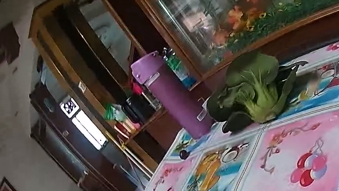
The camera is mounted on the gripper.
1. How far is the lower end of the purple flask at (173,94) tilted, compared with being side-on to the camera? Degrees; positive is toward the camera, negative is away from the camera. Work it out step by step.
Ends: lower (207,133); upper (140,55)
Axis, upper to lower (right, down, forward): [0.67, 0.74, 0.05]
Result: -4
